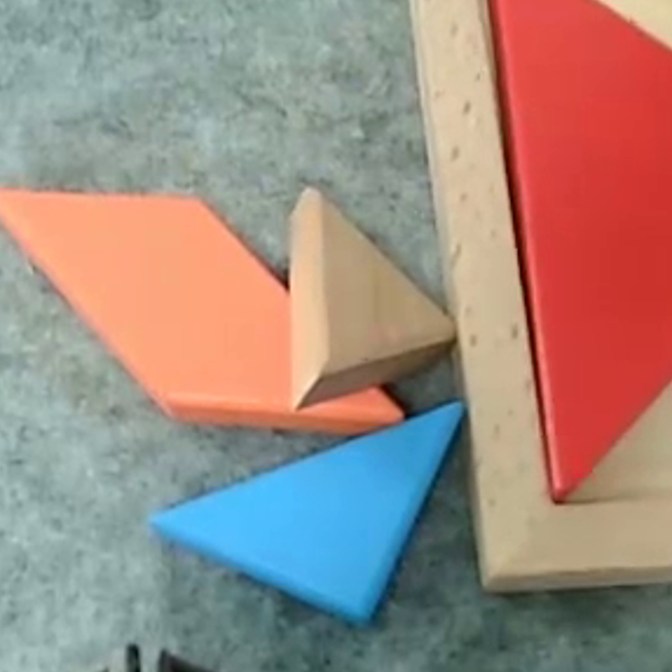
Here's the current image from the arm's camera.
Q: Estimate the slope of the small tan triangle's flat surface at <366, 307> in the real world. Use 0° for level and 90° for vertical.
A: 27 degrees
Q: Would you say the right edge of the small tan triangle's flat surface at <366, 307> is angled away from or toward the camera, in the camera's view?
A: Away from the camera
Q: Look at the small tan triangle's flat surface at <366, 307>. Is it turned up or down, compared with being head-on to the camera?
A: Up
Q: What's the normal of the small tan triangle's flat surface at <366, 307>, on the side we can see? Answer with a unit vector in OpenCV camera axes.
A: (0.37, -0.60, -0.71)
